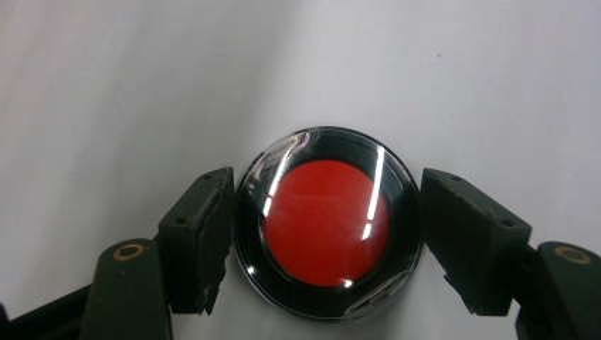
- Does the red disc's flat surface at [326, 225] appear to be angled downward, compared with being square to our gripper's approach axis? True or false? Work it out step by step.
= Normal (right, down, forward): (0.02, -0.15, -0.99)
Fingers: (0.00, -0.30, 0.95)
Result: False
